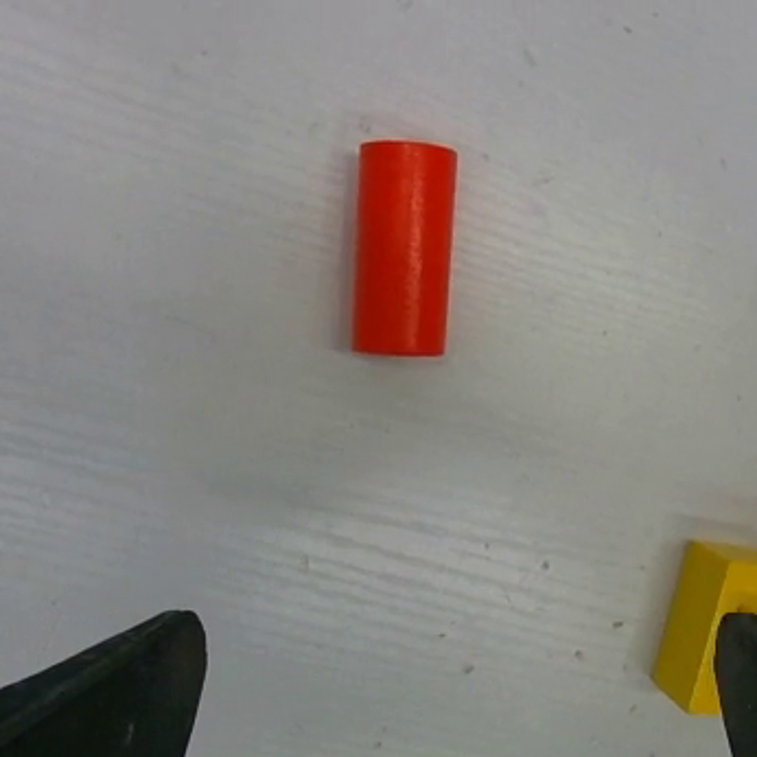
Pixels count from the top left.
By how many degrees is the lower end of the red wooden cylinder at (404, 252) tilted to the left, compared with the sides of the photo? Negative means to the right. 2
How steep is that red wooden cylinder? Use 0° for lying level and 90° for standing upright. 1°
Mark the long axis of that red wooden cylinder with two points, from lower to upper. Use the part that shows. (400, 356) and (407, 141)
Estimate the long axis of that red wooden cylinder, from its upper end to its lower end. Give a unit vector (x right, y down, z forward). (-0.03, 0.99, 0.12)
